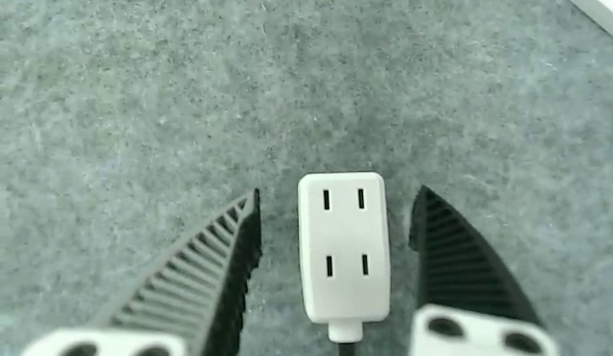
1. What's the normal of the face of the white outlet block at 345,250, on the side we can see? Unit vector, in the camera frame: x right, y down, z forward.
x=0.05, y=-0.05, z=-1.00
